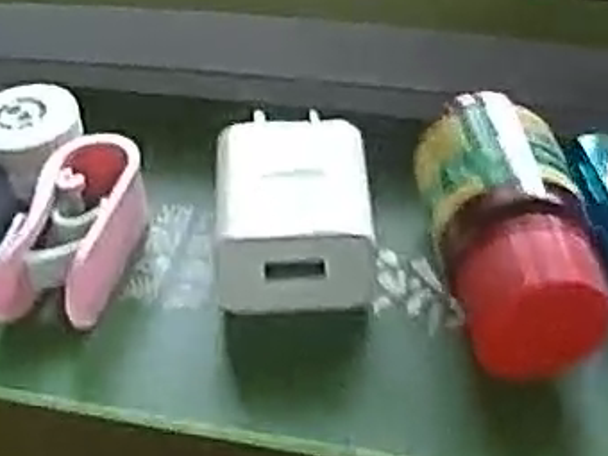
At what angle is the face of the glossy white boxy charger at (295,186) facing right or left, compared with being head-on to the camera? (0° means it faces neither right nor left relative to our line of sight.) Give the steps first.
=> Normal (right, down, forward): x=0.00, y=-0.75, z=-0.66
Result: 0°
